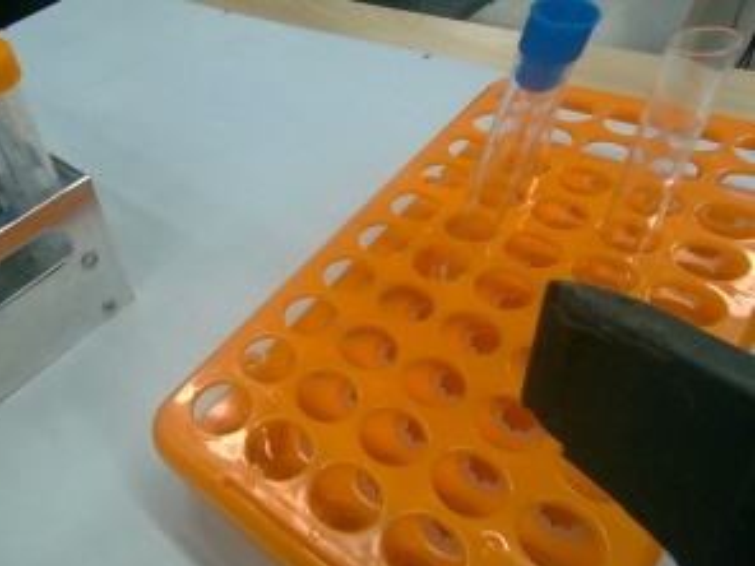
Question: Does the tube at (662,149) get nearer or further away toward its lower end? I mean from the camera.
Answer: Further away.

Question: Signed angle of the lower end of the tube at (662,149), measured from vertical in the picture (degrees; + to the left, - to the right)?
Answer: 22

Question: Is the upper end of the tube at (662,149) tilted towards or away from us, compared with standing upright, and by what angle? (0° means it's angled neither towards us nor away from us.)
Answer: Towards by 8 degrees.

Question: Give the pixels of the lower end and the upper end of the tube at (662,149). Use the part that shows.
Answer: (621,253) and (713,29)

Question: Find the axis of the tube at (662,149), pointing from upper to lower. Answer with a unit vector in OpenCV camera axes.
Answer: (0.07, 0.61, 0.79)

